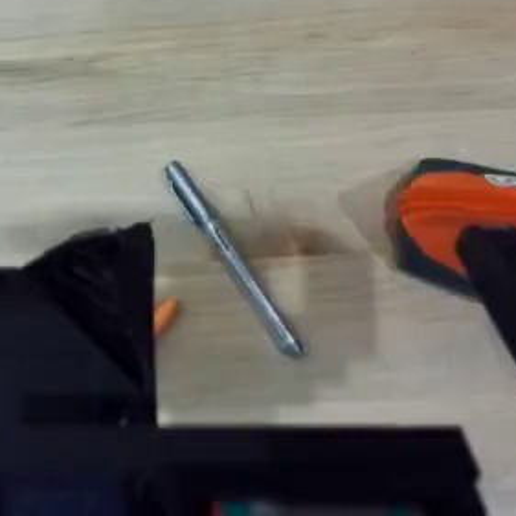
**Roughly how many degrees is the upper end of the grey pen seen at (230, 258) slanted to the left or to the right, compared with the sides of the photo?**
34 deg left.

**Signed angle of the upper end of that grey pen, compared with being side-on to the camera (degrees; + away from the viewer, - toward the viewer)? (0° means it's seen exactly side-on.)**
-4

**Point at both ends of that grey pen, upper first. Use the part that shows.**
(167, 163) and (296, 357)

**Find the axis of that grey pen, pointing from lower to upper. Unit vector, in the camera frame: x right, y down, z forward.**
x=-0.55, y=-0.83, z=-0.10

